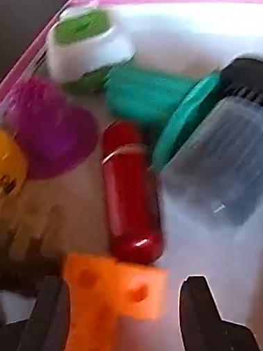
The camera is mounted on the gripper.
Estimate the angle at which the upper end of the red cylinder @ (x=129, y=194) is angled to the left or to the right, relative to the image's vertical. 10° left
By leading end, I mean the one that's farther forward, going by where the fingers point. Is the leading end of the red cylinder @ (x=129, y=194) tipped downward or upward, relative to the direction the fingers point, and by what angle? 40° up
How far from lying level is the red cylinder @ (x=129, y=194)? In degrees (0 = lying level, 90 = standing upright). 5°
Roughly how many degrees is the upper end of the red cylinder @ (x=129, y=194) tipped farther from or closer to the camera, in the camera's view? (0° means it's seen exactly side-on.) 33° farther
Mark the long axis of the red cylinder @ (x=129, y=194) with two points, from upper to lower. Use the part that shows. (x=116, y=121) and (x=141, y=267)
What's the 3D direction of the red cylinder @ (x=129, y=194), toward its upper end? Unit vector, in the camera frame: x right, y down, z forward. x=-0.14, y=-0.81, z=0.57
